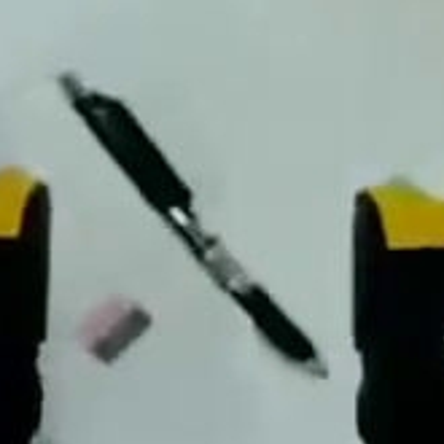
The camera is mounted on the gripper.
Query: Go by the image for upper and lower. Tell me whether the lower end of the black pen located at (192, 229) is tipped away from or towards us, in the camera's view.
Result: away from us
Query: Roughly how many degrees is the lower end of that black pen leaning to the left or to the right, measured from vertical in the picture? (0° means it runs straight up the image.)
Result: to the right by 39 deg
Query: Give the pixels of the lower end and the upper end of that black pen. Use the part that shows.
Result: (323, 378) and (74, 67)
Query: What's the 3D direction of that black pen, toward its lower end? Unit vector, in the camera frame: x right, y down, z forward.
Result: [0.56, 0.75, 0.34]
